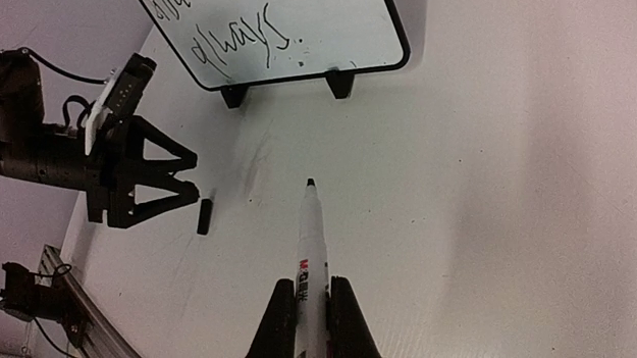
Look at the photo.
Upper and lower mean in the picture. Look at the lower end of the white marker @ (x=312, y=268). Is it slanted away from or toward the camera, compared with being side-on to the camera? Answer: Toward.
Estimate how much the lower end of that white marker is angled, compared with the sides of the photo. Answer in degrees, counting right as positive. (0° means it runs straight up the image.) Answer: 0
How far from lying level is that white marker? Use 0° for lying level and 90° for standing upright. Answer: 31 deg.
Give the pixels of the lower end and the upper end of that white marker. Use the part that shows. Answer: (x=313, y=357) and (x=312, y=179)
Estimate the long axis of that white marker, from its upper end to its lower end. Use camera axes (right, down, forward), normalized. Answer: (0.02, 0.52, -0.86)
